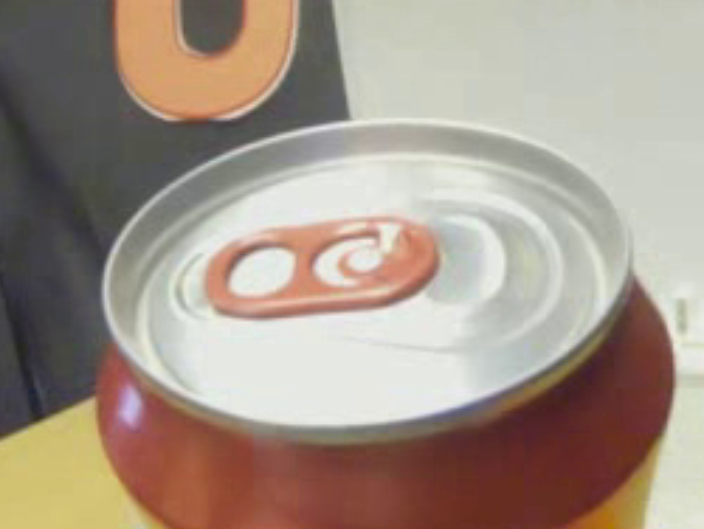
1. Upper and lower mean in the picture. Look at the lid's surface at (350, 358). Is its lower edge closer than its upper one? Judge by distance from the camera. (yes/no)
yes
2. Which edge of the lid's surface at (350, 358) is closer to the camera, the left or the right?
right
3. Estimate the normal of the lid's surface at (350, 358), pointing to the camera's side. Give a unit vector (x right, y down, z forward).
x=-0.14, y=-0.65, z=-0.75
